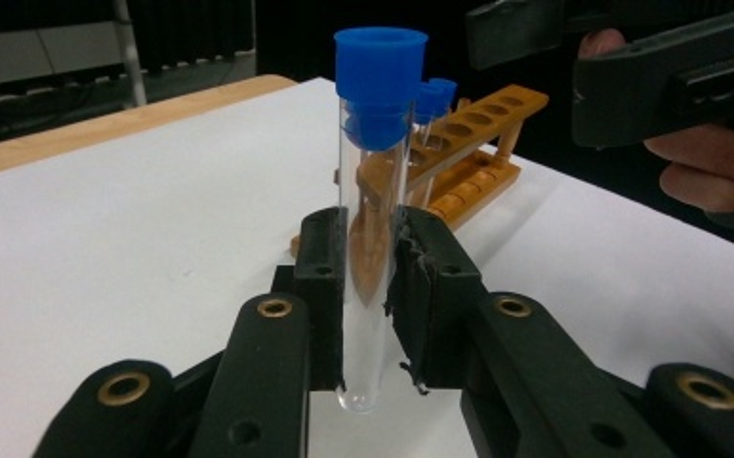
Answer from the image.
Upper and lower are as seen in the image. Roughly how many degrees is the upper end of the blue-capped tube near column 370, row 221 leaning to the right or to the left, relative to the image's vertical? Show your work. Ends: upper column 381, row 27; lower column 358, row 411
Result: To the right by 3 degrees.
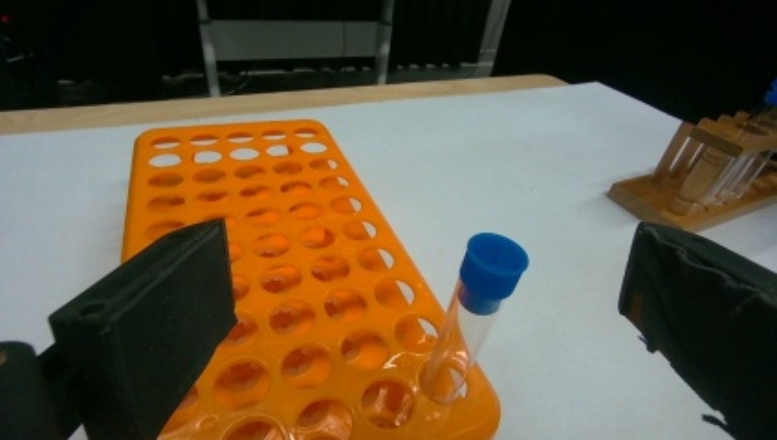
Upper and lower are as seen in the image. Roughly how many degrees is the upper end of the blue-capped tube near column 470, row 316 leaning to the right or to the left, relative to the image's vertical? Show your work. Ends: upper column 506, row 237; lower column 432, row 399
Result: To the right by 24 degrees.
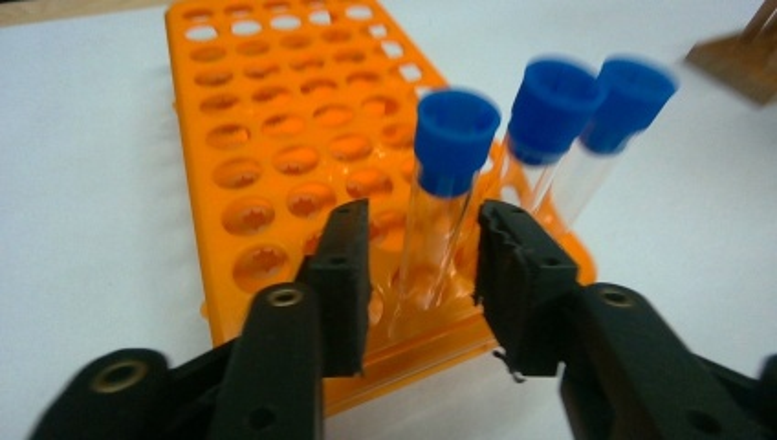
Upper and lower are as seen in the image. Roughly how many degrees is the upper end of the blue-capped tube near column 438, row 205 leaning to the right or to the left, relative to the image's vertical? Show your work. Ends: upper column 462, row 91; lower column 414, row 316
Result: To the right by 12 degrees.
